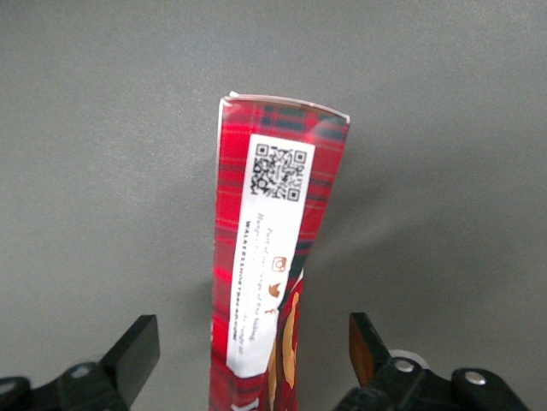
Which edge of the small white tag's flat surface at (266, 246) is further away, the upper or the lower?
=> lower
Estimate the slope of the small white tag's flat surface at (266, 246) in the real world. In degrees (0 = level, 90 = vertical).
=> 3 degrees
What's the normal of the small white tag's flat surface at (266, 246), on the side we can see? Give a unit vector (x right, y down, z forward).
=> x=0.01, y=0.19, z=-0.98
